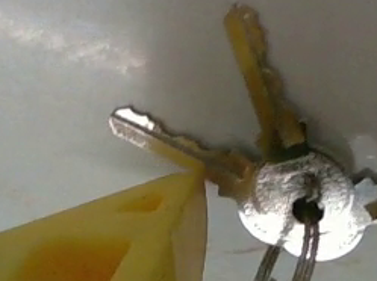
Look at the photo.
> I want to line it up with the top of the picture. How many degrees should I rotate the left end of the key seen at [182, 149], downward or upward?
turn it 25 degrees downward
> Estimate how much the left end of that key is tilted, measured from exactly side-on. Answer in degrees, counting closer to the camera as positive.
-4
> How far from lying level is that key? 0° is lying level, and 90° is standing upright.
5 degrees
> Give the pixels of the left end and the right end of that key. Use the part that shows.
[111, 115] and [252, 182]
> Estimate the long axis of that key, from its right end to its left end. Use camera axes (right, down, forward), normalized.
x=-0.90, y=-0.43, z=0.07
